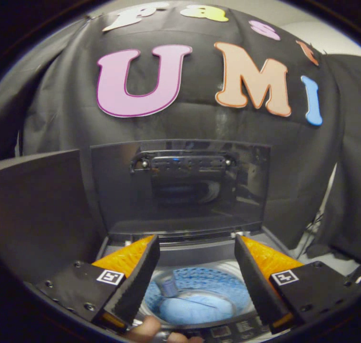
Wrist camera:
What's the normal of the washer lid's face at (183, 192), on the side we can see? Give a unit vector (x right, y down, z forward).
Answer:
x=0.08, y=0.23, z=-0.97
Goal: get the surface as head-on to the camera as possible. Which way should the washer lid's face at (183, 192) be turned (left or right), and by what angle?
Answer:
Turn it left by 6°.
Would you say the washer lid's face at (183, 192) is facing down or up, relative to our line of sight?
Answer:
Down.
